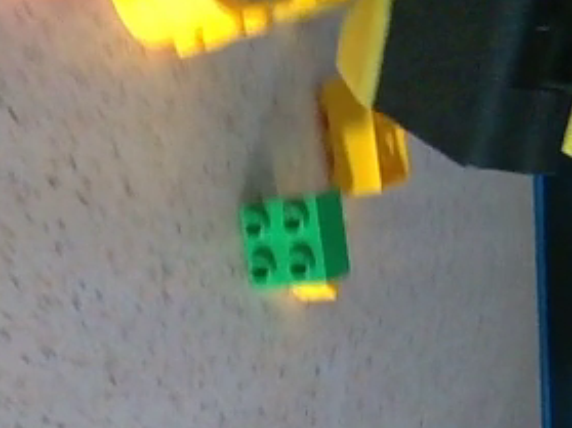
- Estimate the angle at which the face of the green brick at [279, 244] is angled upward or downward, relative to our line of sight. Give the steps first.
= Normal (right, down, forward): [-0.47, 0.15, -0.87]
Result: 12 degrees down
